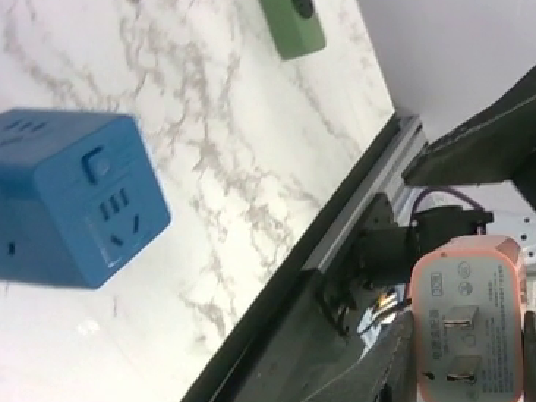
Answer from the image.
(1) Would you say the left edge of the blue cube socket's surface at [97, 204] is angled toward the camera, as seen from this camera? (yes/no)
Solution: Yes
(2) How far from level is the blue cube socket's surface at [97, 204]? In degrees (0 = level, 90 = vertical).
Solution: 14°
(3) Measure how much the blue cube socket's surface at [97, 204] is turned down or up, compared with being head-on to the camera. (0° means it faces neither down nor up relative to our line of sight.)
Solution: Down by 5°
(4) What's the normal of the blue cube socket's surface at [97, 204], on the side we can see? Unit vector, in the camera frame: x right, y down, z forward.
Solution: x=0.86, y=0.06, z=-0.50
